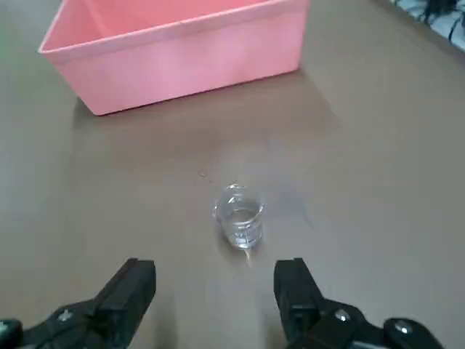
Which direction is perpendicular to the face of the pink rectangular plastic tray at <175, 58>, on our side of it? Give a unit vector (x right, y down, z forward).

(0.19, 0.82, -0.54)

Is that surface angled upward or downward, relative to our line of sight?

Downward.

